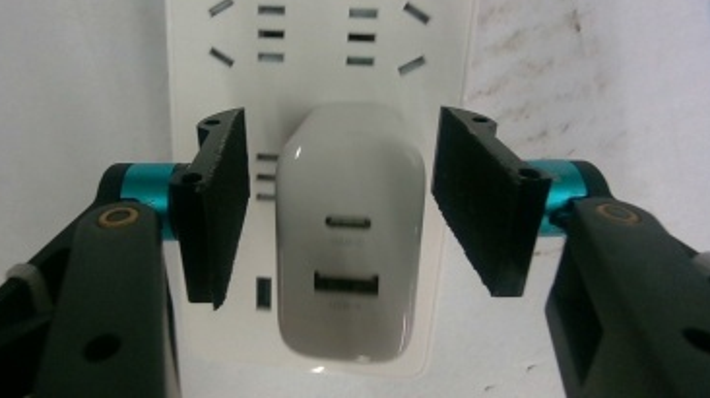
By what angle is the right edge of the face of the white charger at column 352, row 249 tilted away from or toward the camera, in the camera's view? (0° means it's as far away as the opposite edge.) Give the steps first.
Normal (right, down, forward): (0.04, 0.36, -0.93)
Result: 2° away.
